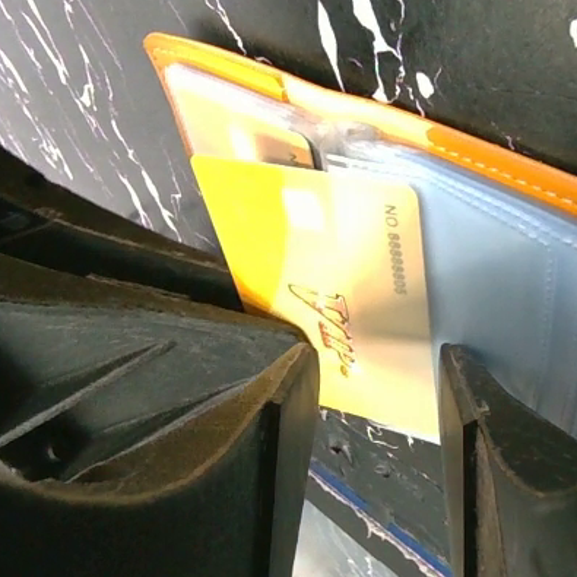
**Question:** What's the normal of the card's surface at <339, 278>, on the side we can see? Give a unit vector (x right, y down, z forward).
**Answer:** [-0.54, 0.64, -0.55]

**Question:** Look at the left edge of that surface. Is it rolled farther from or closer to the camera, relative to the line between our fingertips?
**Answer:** Farther

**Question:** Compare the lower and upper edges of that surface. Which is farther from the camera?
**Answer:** Lower

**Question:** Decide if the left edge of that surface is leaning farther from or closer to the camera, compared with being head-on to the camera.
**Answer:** Farther

